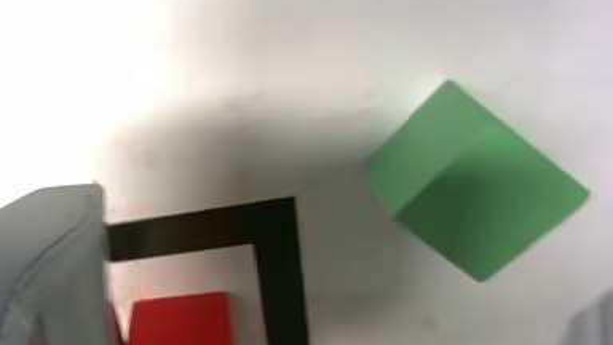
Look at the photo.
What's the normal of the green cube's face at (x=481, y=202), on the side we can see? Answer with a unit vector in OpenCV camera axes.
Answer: (0.14, 0.39, -0.91)
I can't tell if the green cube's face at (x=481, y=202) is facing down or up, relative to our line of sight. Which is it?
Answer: down
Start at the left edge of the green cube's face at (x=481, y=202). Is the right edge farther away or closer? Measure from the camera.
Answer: farther away
